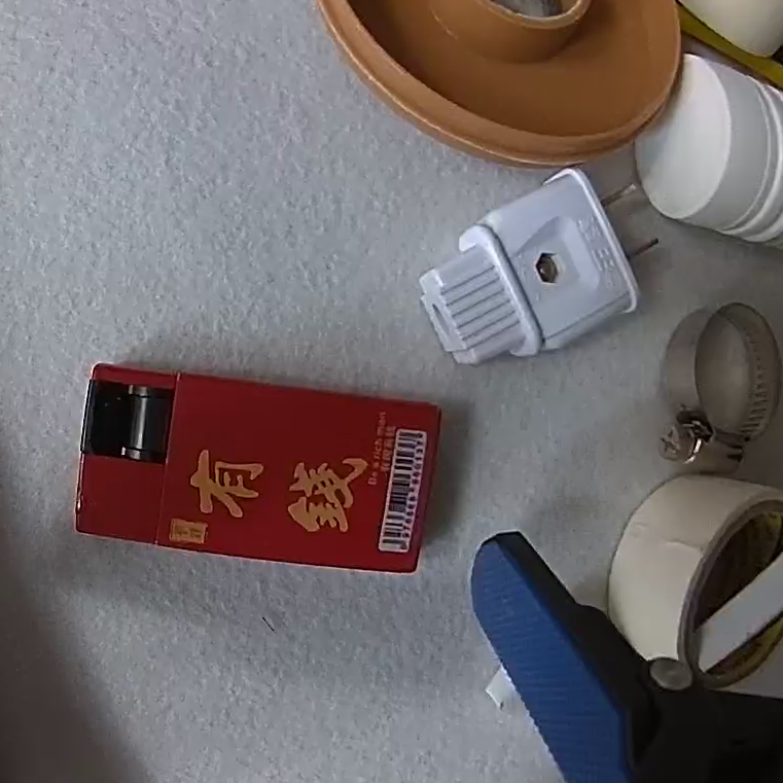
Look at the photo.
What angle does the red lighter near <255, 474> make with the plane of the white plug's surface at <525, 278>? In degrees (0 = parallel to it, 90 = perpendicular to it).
5°.

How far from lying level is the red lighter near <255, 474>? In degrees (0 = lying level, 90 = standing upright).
0°.

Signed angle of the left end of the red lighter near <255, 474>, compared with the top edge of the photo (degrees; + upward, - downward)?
8

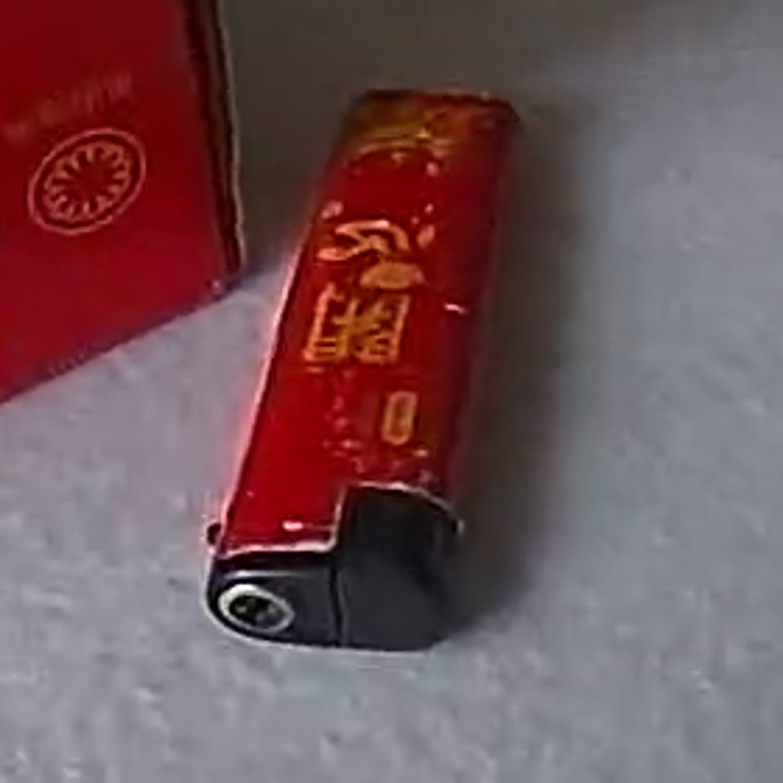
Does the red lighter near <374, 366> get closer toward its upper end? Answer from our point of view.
No.

